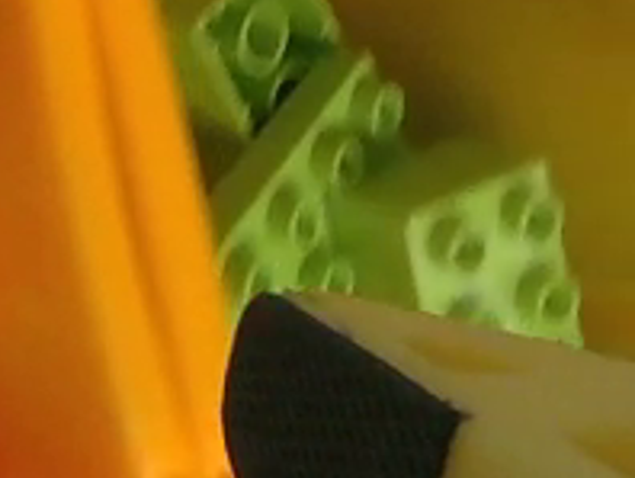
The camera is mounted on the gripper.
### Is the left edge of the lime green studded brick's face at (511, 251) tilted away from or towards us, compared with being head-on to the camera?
Towards us.

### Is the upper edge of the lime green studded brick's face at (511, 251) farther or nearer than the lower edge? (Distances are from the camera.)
Nearer.

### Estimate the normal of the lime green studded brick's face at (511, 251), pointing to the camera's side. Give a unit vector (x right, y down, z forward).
(0.63, 0.22, -0.74)

